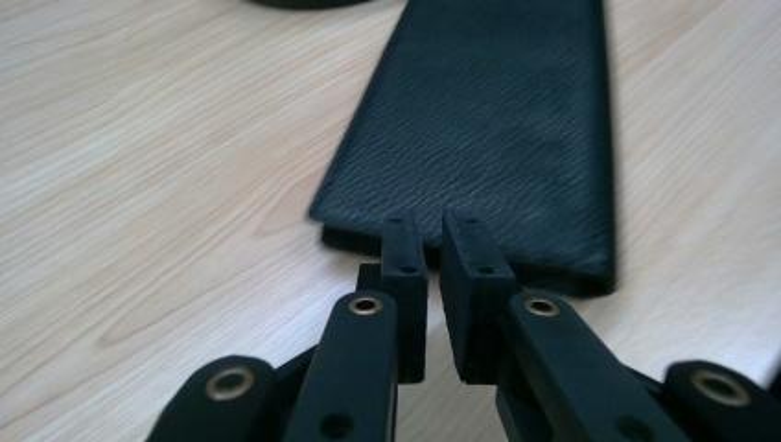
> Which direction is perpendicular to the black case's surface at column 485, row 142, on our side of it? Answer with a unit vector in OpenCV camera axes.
[-0.07, -0.55, -0.83]
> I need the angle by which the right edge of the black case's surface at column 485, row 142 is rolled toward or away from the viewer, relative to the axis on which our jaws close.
Toward by 4 degrees
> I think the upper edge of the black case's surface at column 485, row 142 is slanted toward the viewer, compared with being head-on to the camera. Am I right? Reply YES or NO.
NO
